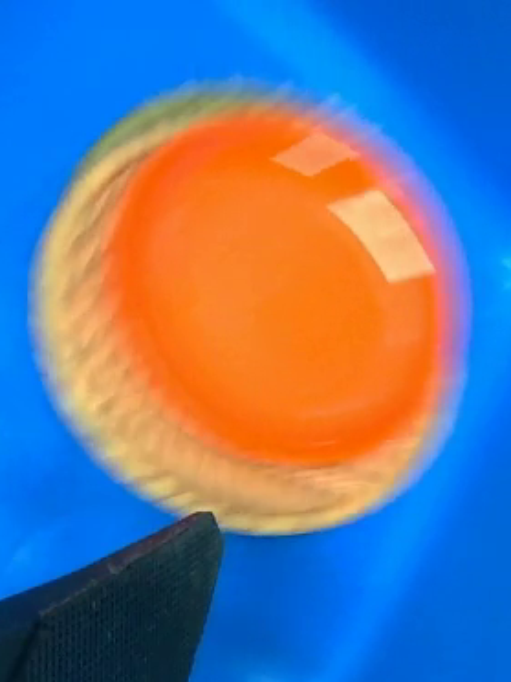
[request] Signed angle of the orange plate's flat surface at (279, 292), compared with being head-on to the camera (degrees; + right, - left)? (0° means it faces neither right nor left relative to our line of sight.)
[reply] 20
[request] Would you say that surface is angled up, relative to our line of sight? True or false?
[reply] true
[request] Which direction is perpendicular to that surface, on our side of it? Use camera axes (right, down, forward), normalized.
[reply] x=0.30, y=-0.21, z=-0.93
